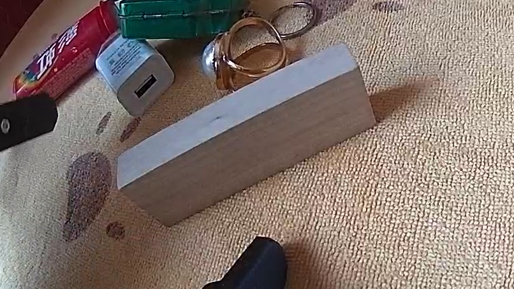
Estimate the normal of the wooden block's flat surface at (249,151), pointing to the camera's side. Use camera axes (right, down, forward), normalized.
(0.19, 0.70, -0.69)
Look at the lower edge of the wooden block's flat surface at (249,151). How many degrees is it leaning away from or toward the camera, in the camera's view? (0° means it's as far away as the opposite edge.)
46° away.
